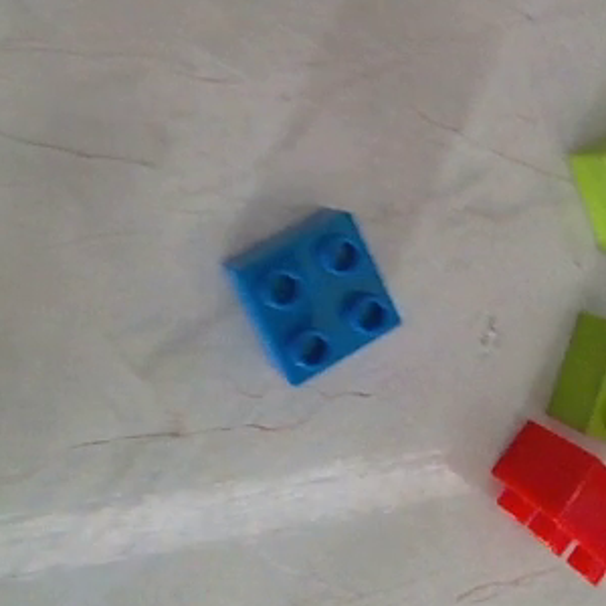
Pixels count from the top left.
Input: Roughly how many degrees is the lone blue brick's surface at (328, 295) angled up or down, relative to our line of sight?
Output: Down by 7 degrees.
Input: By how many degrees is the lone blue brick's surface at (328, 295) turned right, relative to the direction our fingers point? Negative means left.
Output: 18
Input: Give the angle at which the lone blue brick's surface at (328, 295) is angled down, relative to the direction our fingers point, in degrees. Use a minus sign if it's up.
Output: -28
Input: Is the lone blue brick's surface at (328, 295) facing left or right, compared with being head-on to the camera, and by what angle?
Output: Right by 17 degrees.
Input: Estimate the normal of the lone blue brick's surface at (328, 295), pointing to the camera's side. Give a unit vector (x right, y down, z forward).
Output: (0.25, 0.12, -0.96)
